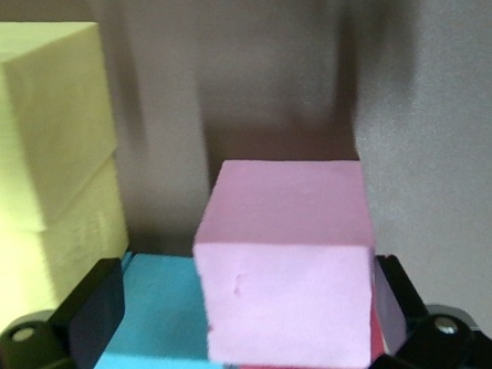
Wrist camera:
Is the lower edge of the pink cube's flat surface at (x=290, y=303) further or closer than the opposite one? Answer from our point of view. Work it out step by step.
Normal (right, down, forward): x=-0.14, y=0.51, z=-0.85
Result: Further.
